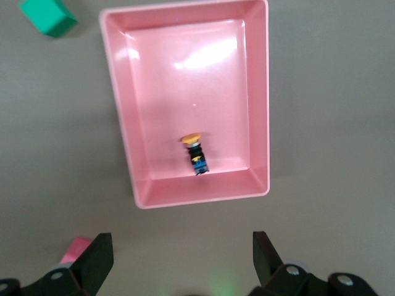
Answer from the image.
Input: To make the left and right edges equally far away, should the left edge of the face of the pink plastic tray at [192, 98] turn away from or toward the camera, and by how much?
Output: Turn it away from the camera by 1°.
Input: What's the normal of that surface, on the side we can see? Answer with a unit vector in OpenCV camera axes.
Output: x=0.03, y=0.31, z=-0.95
